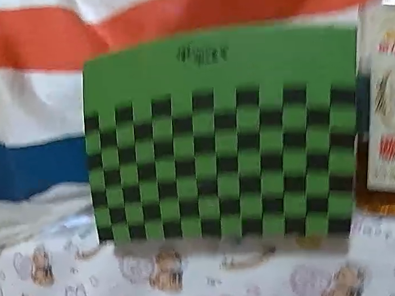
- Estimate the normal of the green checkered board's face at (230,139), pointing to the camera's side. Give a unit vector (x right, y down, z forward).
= (-0.30, 0.08, -0.95)
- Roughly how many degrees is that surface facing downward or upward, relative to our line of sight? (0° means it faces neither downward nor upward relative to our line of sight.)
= Down by 3°
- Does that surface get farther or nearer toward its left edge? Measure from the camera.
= Farther
